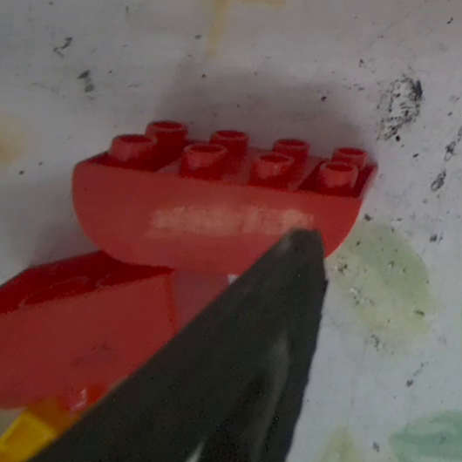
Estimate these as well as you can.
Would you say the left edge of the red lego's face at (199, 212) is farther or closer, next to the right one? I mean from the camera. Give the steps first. Normal (right, down, forward): (-0.31, 0.35, -0.88)
Result: farther
